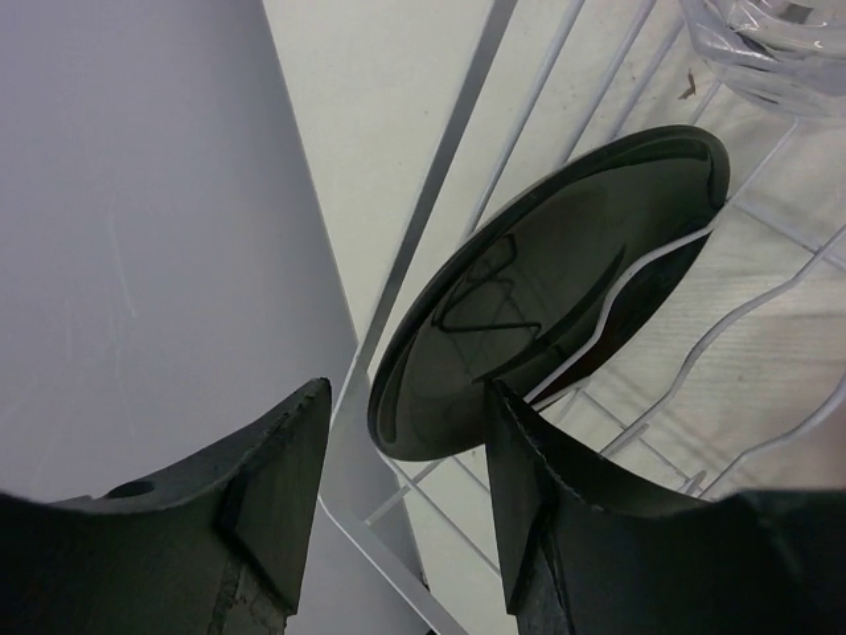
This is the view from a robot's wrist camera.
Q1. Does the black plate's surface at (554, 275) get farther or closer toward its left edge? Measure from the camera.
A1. Closer

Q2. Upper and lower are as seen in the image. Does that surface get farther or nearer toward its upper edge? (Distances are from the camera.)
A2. Nearer

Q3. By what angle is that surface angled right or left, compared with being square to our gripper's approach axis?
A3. Right by 26 deg

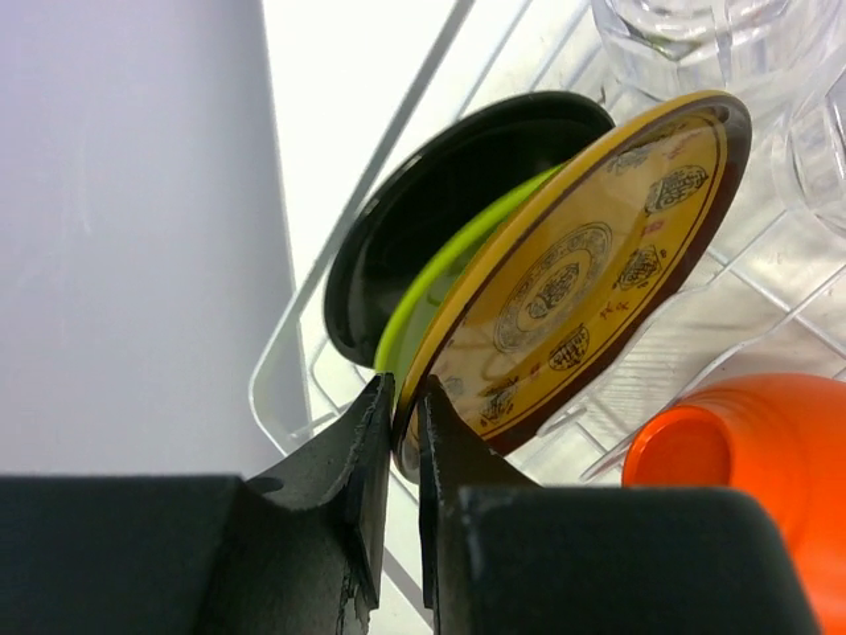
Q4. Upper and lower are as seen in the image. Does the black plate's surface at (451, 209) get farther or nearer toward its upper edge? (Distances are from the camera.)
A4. Nearer

